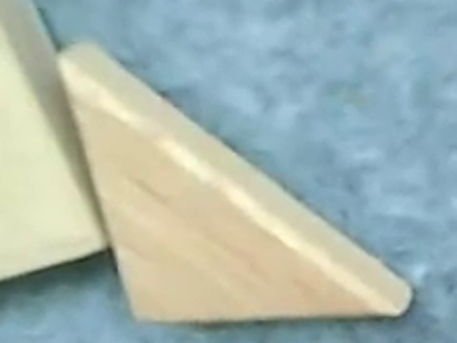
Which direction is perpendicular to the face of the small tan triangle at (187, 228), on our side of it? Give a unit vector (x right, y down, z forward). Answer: x=-0.37, y=0.34, z=-0.87
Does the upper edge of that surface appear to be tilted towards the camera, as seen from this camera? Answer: yes
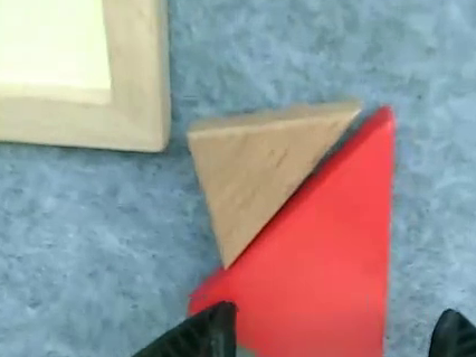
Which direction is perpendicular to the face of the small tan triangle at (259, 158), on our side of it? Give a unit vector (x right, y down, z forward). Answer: x=-0.12, y=0.46, z=-0.88
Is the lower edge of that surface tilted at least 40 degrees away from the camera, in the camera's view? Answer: no
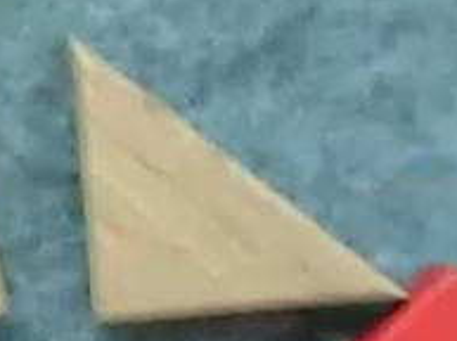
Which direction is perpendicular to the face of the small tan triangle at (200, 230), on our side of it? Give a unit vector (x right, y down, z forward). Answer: x=0.07, y=-0.11, z=-0.99
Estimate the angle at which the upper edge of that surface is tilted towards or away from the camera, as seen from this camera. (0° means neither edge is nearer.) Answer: 3 degrees away
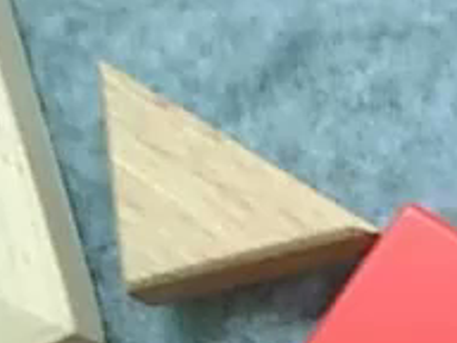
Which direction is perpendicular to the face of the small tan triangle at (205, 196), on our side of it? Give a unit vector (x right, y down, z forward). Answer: x=-0.40, y=-0.39, z=-0.83
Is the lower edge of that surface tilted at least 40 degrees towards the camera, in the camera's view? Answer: no
